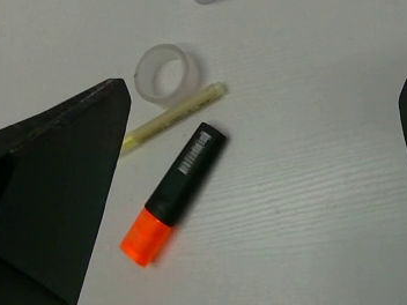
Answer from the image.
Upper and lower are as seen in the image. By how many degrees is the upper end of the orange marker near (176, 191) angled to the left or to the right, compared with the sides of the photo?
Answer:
To the right by 34°.
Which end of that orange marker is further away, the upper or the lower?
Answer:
The lower end.
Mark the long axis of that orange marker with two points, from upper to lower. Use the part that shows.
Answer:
(217, 130) and (130, 258)
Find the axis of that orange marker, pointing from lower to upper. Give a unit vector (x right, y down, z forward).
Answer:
x=0.56, y=-0.82, z=-0.08
